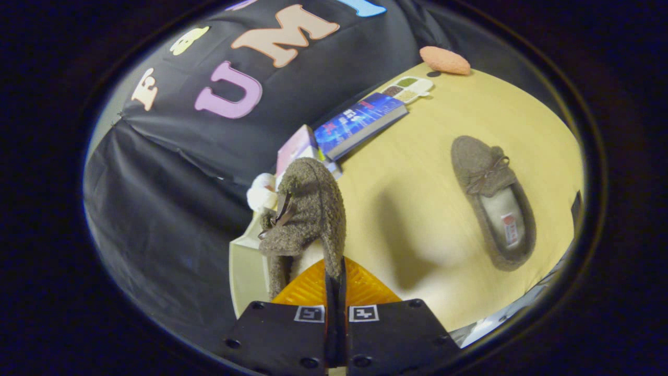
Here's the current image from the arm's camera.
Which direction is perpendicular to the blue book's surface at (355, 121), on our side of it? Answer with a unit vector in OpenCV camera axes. (-0.57, -0.48, -0.67)
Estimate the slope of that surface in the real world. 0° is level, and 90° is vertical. 6 deg
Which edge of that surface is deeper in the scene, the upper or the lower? Upper
